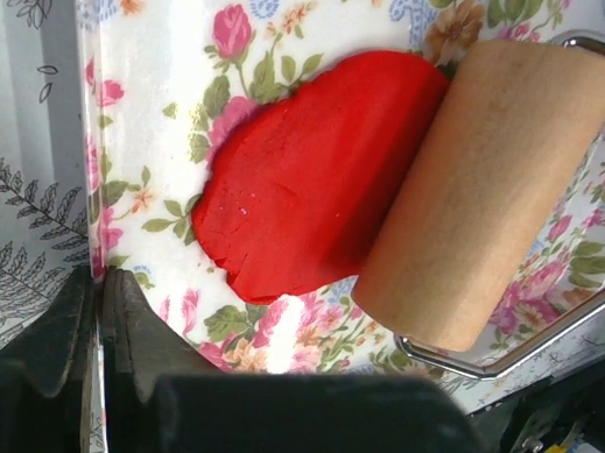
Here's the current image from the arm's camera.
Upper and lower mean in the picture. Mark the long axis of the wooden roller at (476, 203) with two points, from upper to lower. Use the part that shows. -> (553, 45) and (410, 340)
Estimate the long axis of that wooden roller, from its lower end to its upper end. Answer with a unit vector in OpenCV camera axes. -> [0.32, -0.92, -0.24]
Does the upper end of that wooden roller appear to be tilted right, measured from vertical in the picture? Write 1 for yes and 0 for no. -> 1
